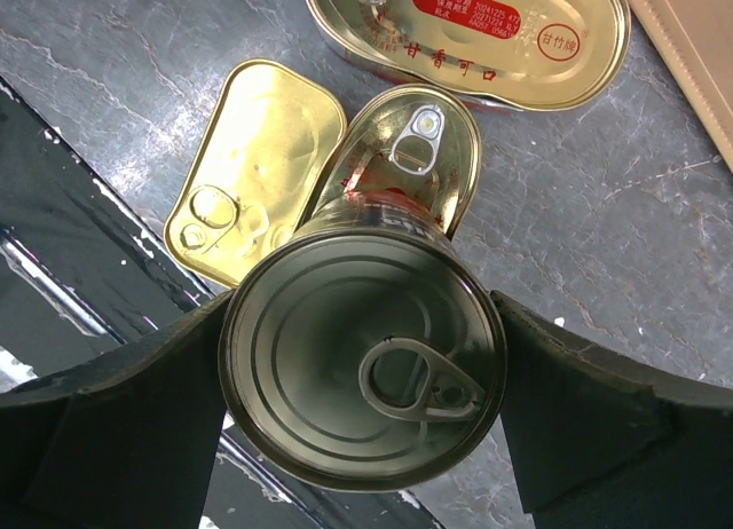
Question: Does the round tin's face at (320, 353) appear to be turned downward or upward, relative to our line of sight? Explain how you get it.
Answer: Normal (right, down, forward): x=-0.02, y=0.14, z=-0.99
Result: down

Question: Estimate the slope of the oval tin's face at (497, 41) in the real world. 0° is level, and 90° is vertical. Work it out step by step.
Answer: Normal (right, down, forward): x=0.03, y=0.25, z=-0.97
Up: x=0.06, y=0.27, z=-0.96
Result: 2°

